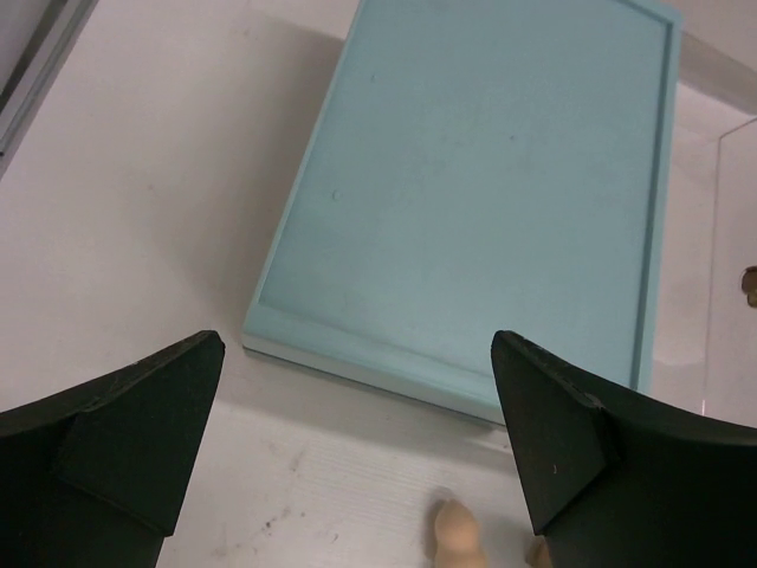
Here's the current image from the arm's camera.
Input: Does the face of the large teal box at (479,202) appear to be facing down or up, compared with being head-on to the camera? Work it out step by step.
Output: Normal (right, down, forward): [0.25, -0.23, -0.94]
Result: Up
